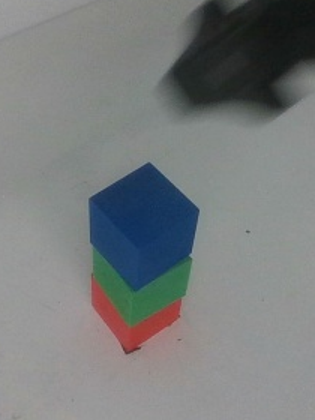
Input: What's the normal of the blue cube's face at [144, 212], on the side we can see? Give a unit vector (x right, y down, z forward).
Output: [0.05, -0.50, -0.87]
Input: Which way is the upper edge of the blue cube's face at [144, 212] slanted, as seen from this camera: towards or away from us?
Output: Away
